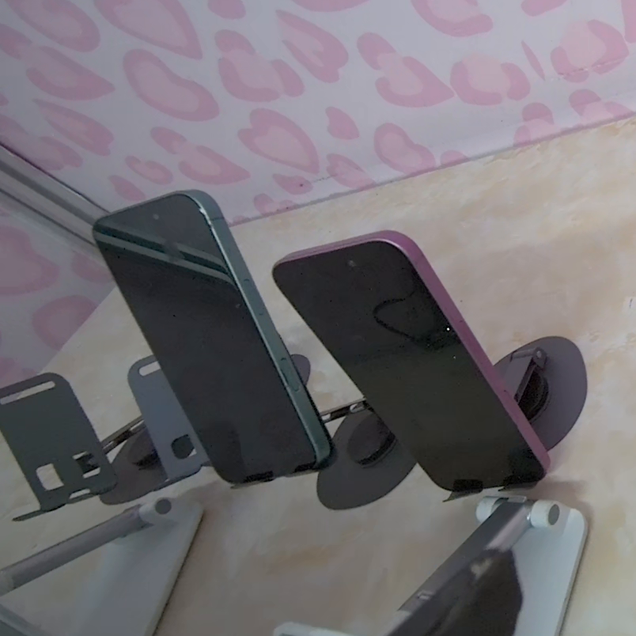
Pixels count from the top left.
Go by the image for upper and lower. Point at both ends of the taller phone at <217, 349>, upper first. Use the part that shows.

<144, 198> and <284, 485>

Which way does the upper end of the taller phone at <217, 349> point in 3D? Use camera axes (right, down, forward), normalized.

[-0.35, -0.93, -0.09]

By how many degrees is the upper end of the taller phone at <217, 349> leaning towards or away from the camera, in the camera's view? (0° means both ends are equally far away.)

Towards by 5 deg.

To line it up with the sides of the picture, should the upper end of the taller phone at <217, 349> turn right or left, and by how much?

Turn it right by 26 deg.

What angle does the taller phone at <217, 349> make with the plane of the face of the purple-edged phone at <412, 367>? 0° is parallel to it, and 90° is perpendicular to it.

17 deg.

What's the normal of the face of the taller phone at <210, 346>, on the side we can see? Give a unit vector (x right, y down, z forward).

[-0.69, 0.32, -0.65]

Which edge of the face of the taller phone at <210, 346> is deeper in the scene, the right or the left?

Left.

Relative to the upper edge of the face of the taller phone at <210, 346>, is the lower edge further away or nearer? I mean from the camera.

Further away.

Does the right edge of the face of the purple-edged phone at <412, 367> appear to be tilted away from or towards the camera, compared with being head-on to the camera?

Towards.

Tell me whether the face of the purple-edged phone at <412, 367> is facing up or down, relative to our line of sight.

Down.

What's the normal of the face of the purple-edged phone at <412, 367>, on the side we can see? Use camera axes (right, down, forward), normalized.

[-0.58, 0.58, -0.58]

